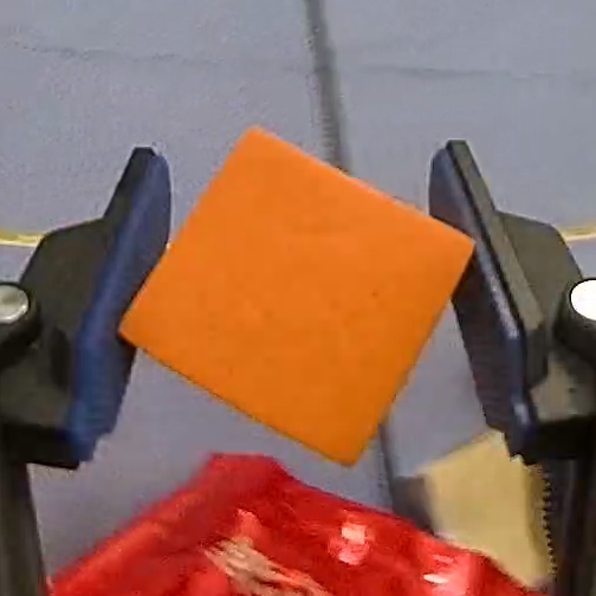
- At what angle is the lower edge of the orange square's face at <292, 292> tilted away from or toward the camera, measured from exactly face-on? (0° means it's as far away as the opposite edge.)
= toward by 8 degrees
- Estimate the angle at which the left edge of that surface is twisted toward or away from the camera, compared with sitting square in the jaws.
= toward by 1 degree
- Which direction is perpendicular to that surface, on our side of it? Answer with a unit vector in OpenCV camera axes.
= x=0.03, y=-0.14, z=-0.99
